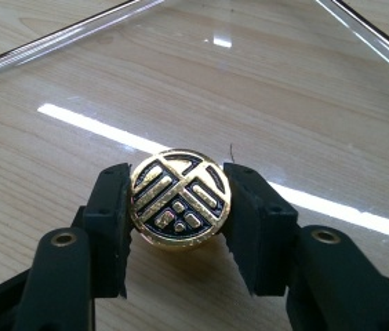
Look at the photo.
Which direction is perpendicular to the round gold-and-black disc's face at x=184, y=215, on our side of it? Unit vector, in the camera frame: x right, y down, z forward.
(-0.02, -0.33, -0.94)
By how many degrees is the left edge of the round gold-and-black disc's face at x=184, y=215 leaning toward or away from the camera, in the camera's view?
away from the camera by 3°
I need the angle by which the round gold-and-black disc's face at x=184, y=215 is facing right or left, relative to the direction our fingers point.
left by 12°
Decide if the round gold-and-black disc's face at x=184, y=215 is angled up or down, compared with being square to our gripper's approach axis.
up
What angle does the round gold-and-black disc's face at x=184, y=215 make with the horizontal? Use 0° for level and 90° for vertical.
9°
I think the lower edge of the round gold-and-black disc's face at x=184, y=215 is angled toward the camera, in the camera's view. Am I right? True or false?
true
